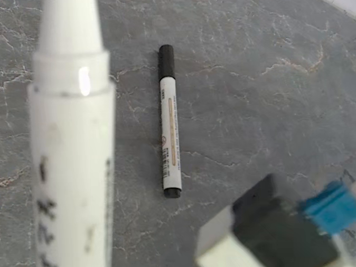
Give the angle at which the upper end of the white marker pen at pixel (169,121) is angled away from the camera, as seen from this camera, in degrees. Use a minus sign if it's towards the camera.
27

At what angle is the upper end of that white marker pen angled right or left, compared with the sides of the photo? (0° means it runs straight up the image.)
left by 3°

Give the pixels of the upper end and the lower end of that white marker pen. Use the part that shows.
(165,44) and (173,197)

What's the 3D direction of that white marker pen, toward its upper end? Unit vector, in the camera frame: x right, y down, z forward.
(-0.05, -0.91, 0.41)

